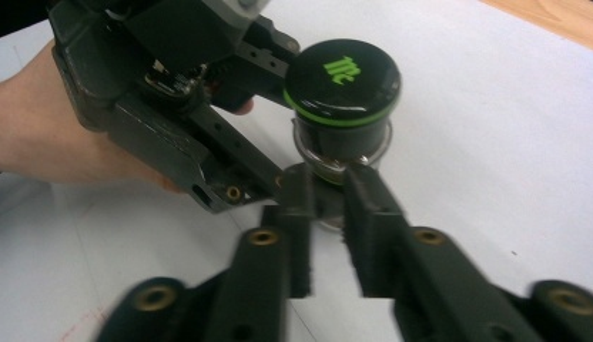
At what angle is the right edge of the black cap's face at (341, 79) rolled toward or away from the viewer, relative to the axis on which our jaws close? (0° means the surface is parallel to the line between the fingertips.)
8 degrees toward.
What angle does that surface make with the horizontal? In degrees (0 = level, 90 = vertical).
2 degrees.
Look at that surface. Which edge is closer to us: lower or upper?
Lower.
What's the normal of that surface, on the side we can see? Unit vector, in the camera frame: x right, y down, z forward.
x=-0.13, y=-0.49, z=-0.86
